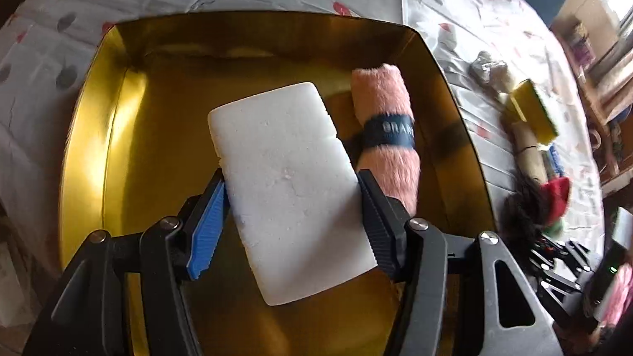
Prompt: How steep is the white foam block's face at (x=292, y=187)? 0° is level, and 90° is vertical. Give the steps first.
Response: Normal (right, down, forward): [0.11, -0.20, -0.97]
Up: [0.27, -0.25, -0.93]
Result: 10 degrees

